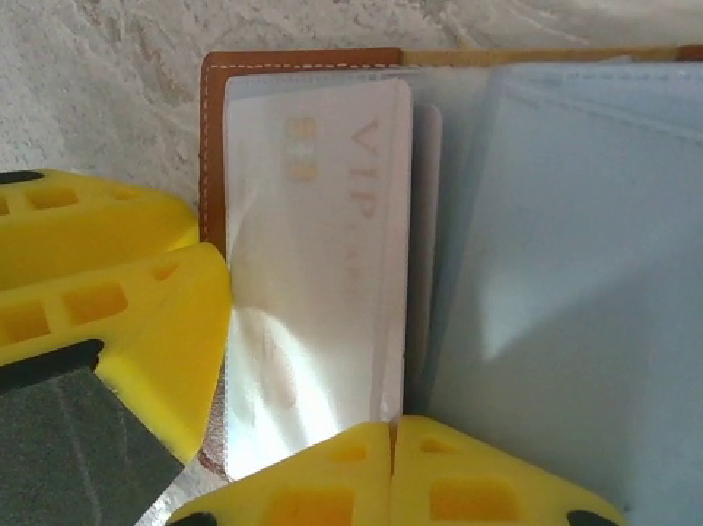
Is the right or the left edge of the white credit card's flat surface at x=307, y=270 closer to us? the right edge
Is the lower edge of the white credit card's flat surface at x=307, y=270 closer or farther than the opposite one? farther
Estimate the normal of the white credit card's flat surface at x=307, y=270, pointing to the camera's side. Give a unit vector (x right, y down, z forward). x=-0.71, y=0.11, z=-0.70
